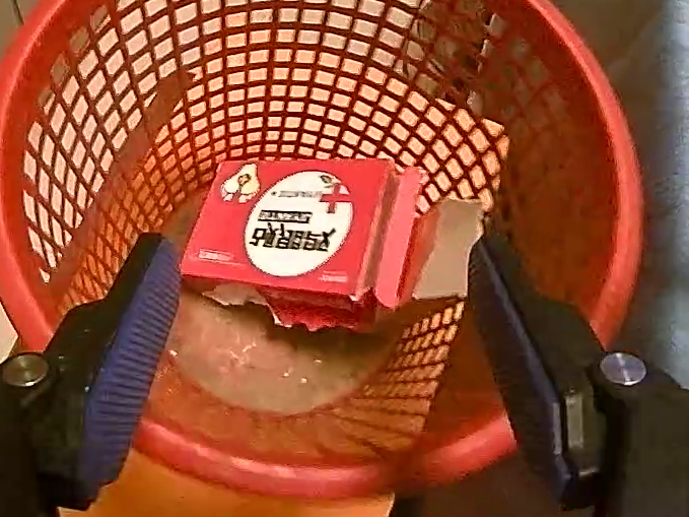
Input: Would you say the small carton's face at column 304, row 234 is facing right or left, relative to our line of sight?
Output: left
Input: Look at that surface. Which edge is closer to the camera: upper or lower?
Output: the lower edge
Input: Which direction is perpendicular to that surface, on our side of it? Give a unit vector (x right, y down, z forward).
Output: [-0.38, -0.39, -0.84]
